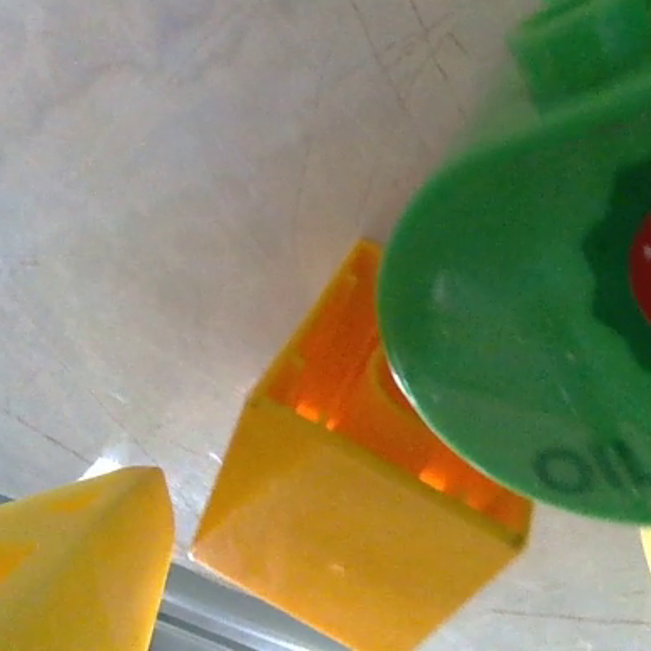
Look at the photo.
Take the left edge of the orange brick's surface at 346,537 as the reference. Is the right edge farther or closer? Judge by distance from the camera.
Closer.

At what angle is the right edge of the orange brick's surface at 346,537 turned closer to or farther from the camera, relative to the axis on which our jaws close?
Closer by 15 deg.

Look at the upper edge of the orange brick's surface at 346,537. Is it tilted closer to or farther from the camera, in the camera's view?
Closer.

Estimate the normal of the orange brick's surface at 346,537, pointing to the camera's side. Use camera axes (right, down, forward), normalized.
(-0.35, 0.48, -0.80)

